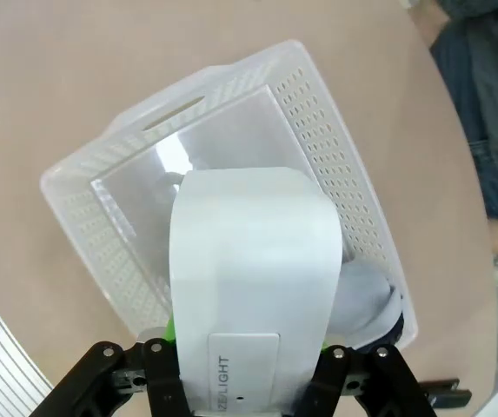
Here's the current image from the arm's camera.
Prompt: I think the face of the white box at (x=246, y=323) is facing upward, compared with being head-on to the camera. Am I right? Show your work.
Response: Normal (right, down, forward): x=0.10, y=0.30, z=-0.95
Result: no

